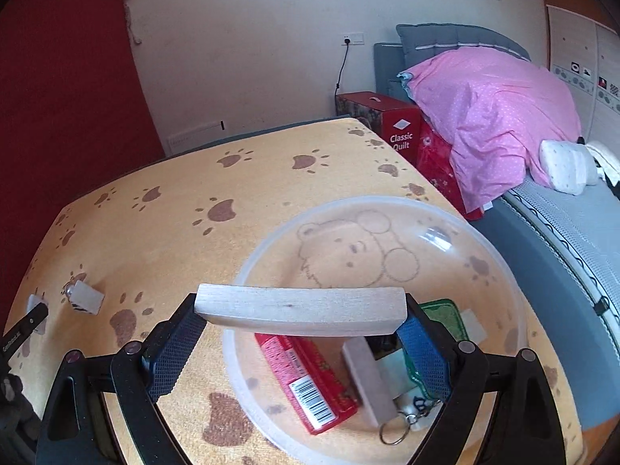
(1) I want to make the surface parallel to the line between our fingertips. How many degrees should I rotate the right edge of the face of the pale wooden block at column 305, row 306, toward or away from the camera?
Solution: turn it 4 degrees away from the camera
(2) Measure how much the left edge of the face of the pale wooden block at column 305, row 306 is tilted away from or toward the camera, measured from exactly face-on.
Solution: 3 degrees away
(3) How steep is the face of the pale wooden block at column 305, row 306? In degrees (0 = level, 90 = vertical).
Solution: 11 degrees
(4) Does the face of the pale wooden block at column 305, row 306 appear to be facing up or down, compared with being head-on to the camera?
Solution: up
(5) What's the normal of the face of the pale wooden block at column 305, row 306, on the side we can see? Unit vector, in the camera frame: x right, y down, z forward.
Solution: (-0.04, -0.56, -0.83)
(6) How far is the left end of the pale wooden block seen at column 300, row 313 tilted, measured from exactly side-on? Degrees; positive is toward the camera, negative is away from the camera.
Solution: -5
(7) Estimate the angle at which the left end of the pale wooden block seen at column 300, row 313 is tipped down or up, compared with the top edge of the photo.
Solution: 2 degrees up
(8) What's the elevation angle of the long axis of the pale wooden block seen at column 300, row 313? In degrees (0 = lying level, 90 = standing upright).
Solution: 4 degrees
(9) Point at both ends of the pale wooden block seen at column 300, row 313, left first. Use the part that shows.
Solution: column 195, row 303 and column 406, row 312
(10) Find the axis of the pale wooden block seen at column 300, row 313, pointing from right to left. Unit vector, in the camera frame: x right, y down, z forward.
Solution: (-1.00, -0.02, 0.05)
